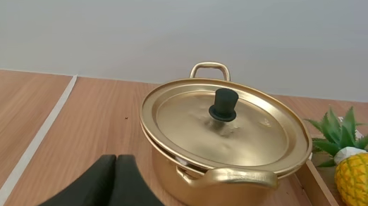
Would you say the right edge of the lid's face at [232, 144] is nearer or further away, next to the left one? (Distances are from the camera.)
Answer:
Further away
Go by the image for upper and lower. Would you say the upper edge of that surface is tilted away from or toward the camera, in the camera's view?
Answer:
Away
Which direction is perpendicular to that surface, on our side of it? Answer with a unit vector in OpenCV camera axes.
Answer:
[0.15, -0.86, -0.49]
